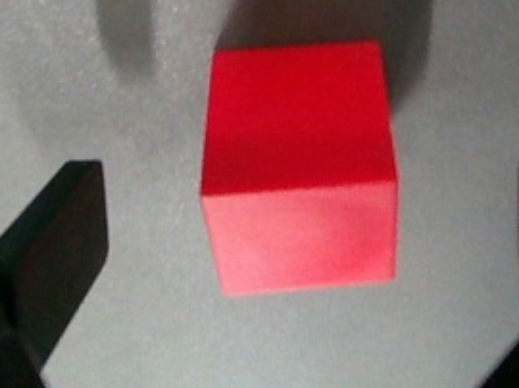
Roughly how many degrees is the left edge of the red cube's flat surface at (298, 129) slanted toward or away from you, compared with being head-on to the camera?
6 degrees away.
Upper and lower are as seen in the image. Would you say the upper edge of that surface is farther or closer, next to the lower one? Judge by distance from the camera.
Farther.
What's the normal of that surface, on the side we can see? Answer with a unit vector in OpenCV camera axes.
x=-0.11, y=-0.60, z=-0.79
